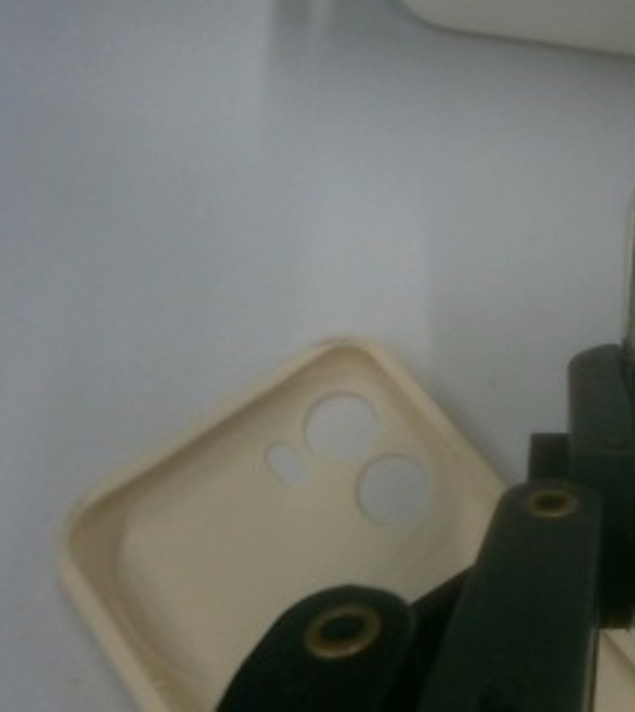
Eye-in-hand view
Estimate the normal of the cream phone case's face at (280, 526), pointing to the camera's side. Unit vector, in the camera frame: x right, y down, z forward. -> (-0.13, -0.36, -0.92)
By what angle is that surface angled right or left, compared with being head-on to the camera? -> left by 10°
